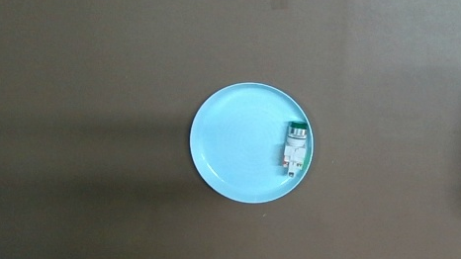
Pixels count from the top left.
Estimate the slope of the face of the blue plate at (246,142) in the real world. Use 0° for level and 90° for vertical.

1 deg

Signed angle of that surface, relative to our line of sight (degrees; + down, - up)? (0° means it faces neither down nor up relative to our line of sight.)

12

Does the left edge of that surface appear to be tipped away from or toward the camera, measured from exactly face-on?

away from the camera

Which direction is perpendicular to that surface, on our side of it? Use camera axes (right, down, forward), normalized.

x=-0.18, y=0.17, z=-0.97

